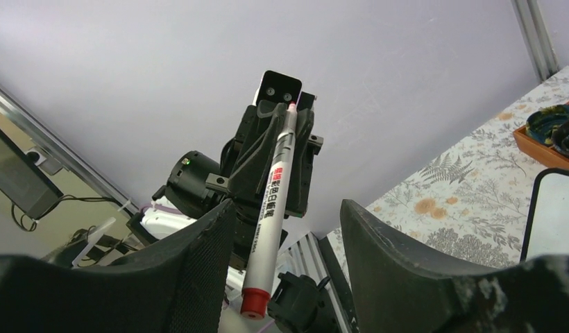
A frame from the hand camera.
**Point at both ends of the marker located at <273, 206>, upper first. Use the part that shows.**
<294, 103> and <250, 319>

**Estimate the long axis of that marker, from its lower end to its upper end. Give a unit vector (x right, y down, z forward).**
[0.14, -0.72, 0.68]

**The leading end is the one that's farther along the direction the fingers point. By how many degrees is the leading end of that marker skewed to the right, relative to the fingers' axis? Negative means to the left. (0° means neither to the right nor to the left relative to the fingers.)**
7

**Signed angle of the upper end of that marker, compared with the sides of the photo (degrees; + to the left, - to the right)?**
-12

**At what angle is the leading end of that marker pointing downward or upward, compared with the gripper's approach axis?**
3° downward.

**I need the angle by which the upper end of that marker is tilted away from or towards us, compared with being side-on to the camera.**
40° away from us.

